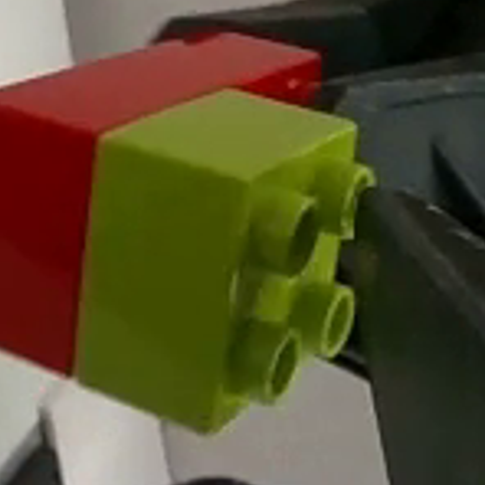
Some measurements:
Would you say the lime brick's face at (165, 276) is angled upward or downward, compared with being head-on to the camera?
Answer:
Downward
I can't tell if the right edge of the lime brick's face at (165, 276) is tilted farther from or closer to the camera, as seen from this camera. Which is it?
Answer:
Closer to the camera
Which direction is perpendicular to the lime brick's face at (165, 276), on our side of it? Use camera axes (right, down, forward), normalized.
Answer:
(-0.35, 0.28, -0.89)
